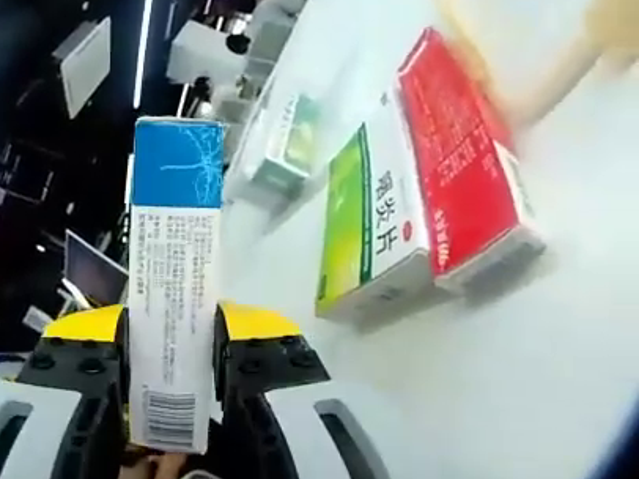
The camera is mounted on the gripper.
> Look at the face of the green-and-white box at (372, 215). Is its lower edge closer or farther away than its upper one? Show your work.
Normal (right, down, forward): x=-0.83, y=-0.38, z=-0.40
Result: Closer
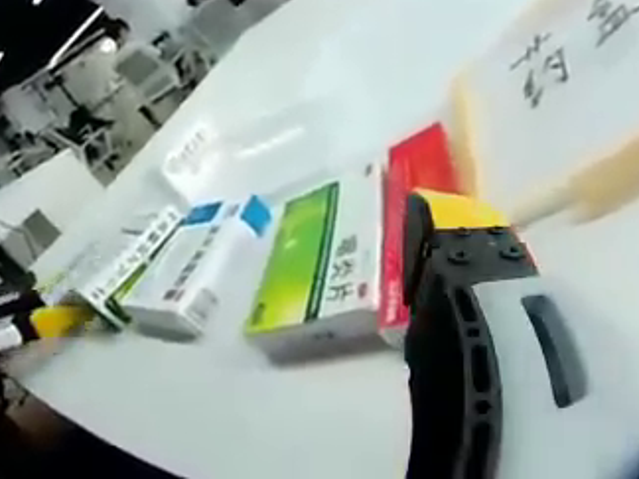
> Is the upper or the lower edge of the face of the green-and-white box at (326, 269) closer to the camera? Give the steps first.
Normal (right, down, forward): x=-0.50, y=-0.62, z=-0.60
Result: Lower
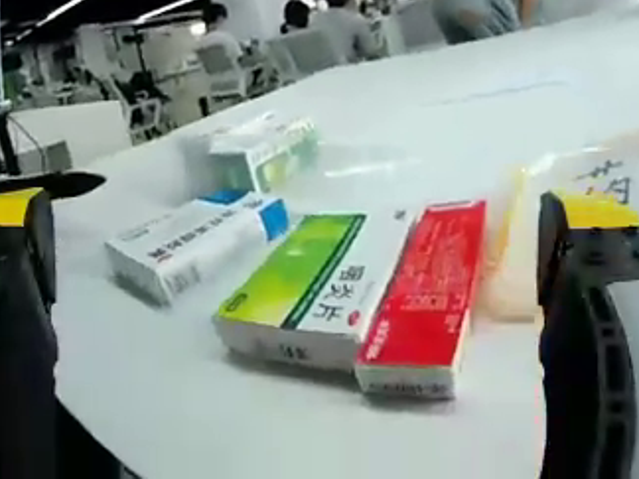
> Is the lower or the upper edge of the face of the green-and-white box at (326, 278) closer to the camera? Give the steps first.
Normal (right, down, forward): x=-0.19, y=-0.85, z=-0.48
Result: Lower
